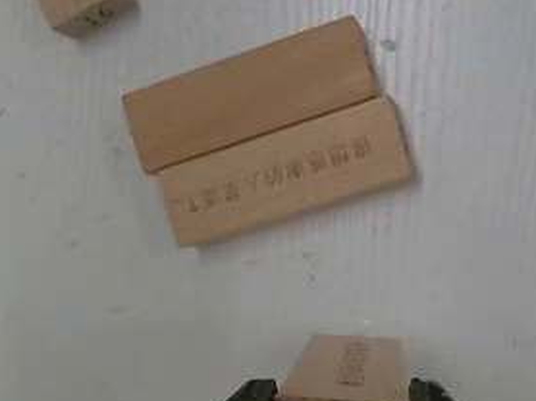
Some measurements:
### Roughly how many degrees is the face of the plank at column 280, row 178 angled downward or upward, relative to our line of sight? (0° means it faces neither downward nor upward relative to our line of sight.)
upward by 2°

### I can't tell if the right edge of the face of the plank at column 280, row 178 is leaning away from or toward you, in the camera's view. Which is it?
toward me

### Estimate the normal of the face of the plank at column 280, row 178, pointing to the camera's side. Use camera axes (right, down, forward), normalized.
(-0.28, -0.01, -0.96)

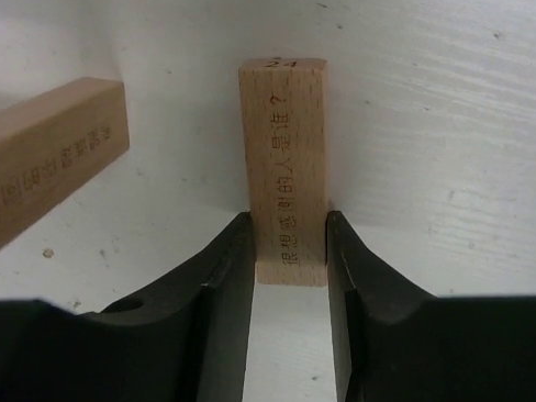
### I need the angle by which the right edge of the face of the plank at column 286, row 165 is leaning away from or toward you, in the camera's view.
toward me by 6°

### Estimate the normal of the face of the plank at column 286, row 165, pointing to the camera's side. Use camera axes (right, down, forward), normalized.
(-0.14, 0.46, -0.88)

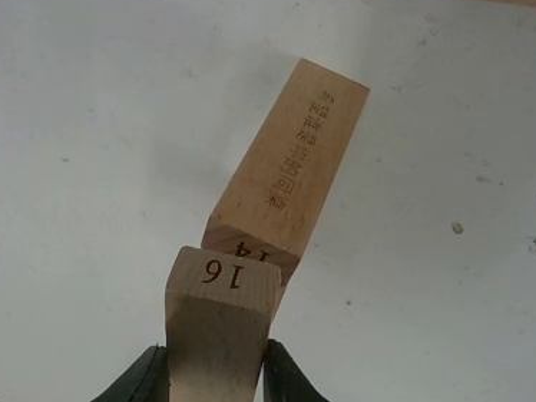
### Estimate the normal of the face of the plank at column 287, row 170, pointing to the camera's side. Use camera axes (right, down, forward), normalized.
(0.27, -0.63, -0.73)

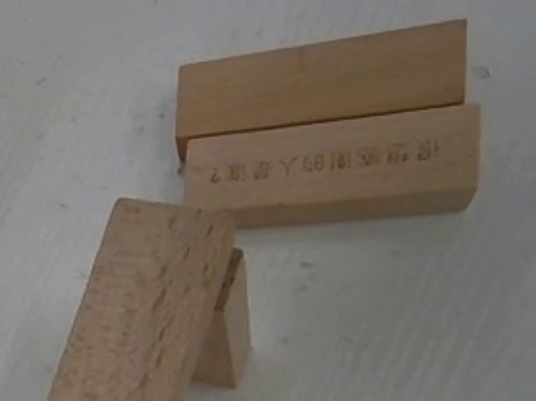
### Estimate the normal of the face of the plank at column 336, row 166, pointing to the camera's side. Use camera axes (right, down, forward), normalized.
(-0.02, -0.42, -0.91)

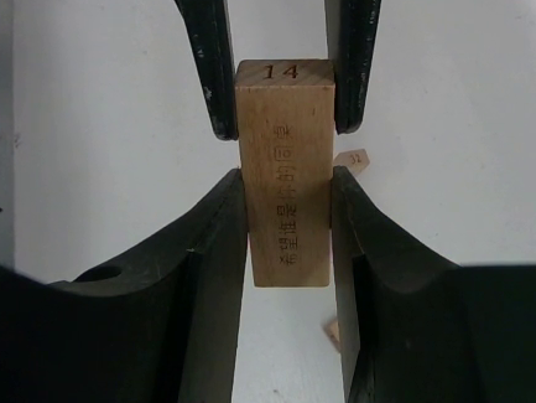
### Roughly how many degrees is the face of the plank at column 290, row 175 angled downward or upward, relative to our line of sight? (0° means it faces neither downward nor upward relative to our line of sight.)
downward by 38°

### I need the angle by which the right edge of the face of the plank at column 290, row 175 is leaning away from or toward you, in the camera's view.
toward me by 1°

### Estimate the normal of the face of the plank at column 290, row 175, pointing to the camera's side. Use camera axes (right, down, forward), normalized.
(-0.05, 0.66, -0.75)

